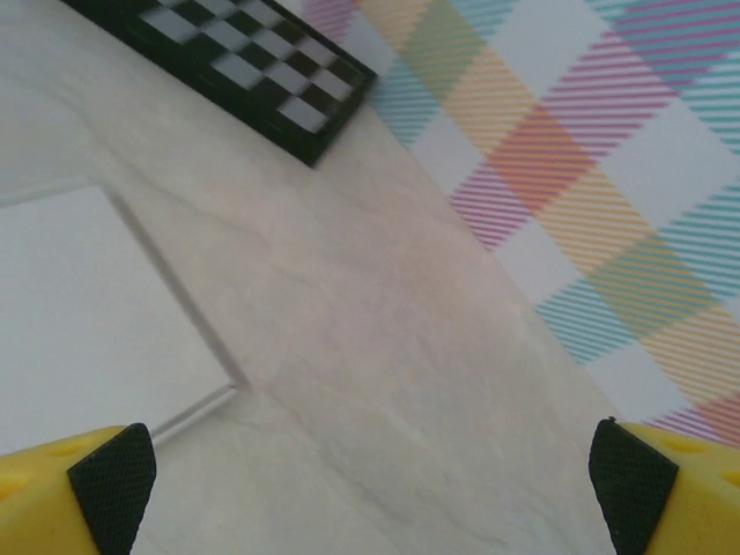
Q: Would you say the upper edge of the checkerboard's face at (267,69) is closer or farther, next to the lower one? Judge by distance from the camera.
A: farther
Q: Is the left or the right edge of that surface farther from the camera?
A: right
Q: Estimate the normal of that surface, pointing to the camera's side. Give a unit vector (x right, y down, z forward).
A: [0.45, -0.49, -0.75]
